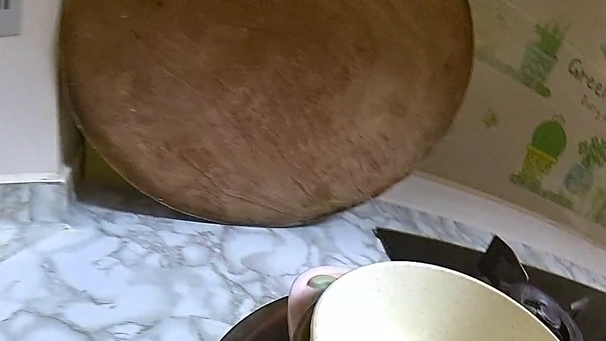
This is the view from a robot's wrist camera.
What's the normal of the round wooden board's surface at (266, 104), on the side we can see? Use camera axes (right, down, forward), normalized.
x=0.28, y=0.48, z=-0.83
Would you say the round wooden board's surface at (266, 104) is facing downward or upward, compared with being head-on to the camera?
down
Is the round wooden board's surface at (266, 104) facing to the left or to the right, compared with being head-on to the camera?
right
